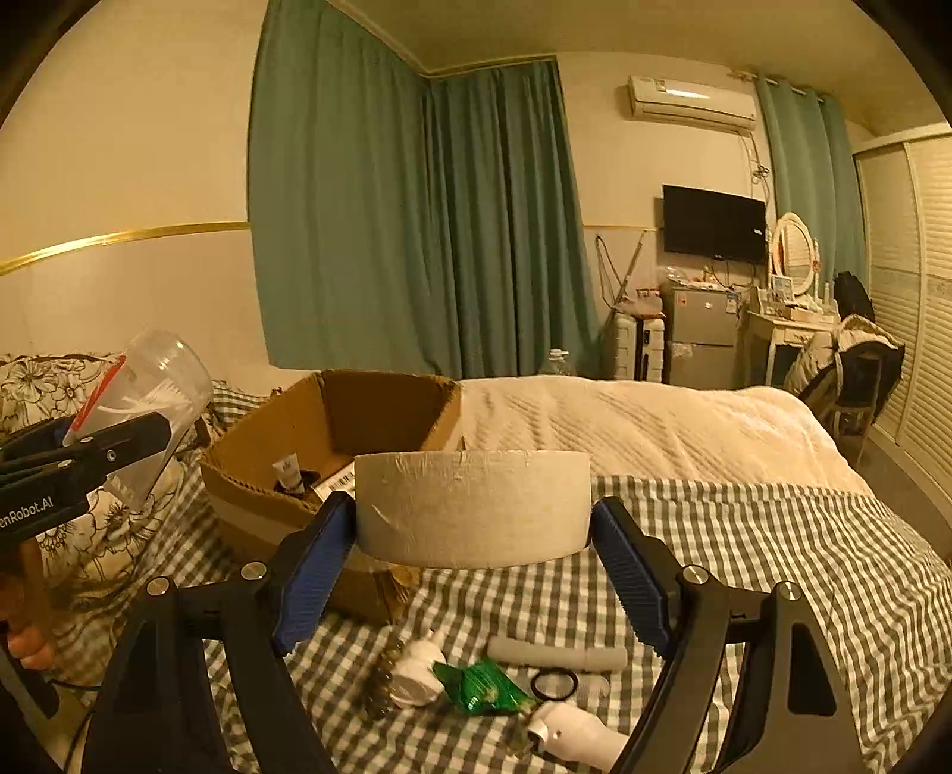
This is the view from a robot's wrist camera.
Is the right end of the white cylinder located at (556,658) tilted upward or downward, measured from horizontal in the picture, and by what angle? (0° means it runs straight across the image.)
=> Down by 5 degrees.
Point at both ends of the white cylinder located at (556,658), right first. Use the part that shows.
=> (626,662) and (486,648)
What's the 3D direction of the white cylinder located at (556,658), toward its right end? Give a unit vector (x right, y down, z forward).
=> x=0.95, y=-0.01, z=-0.32
